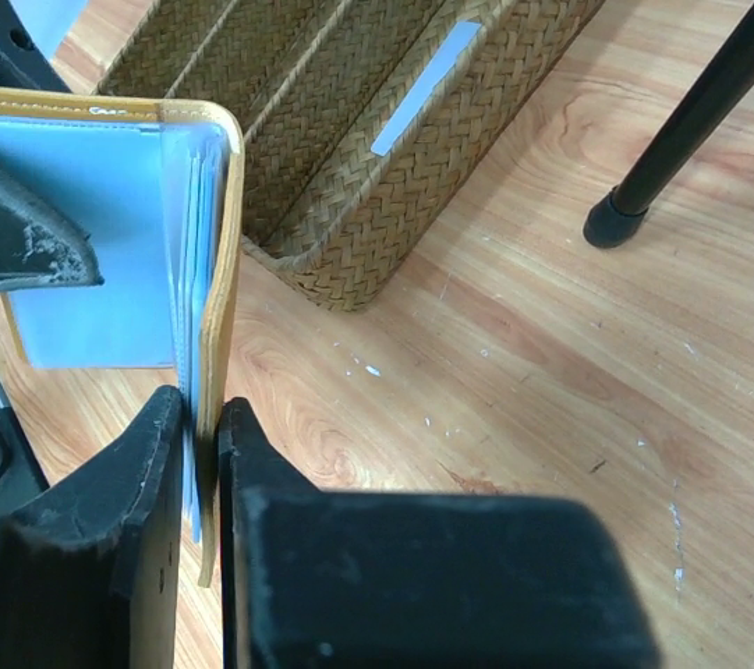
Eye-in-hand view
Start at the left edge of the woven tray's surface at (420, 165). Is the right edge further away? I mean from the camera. yes
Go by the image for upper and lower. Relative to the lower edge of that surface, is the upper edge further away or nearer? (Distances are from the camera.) nearer
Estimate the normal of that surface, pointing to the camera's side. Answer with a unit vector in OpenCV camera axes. x=0.67, y=0.53, z=-0.52
